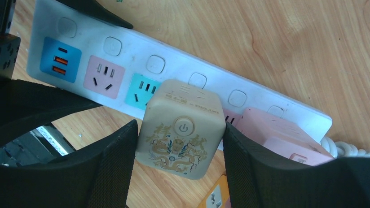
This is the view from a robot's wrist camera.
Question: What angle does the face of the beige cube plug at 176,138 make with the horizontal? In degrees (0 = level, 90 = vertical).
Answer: 4°

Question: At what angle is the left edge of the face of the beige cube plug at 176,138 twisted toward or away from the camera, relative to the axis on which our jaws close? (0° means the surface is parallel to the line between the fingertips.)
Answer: 0°

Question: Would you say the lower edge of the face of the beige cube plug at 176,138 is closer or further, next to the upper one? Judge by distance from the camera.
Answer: Further

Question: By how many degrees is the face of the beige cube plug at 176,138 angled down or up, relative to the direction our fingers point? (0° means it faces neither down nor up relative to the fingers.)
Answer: Up by 33°

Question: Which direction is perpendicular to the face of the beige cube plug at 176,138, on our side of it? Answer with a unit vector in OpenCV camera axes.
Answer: (-0.02, 0.30, -0.95)

